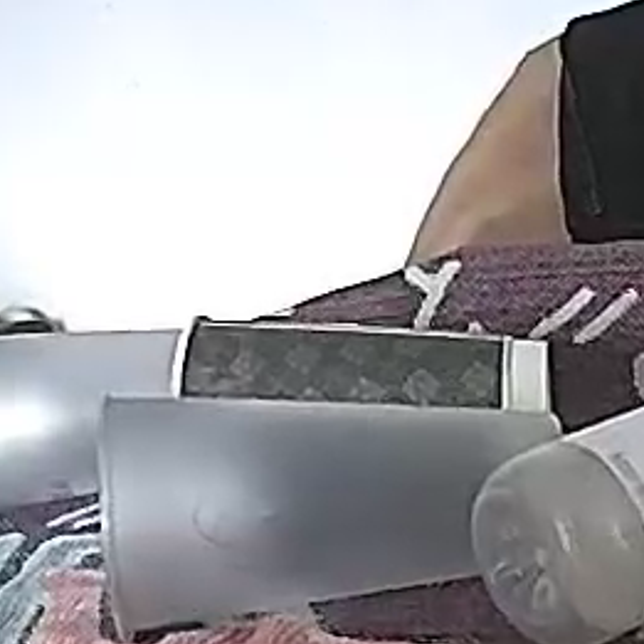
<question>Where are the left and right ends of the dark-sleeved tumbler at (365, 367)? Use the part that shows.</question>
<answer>(177, 357) and (553, 381)</answer>
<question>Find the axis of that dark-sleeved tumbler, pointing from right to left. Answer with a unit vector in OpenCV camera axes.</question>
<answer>x=-0.99, y=-0.06, z=0.14</answer>
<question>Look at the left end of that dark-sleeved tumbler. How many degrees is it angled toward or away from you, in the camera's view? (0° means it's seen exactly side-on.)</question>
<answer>away by 6°</answer>
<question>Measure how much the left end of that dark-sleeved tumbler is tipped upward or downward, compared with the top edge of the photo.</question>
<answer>up by 4°</answer>
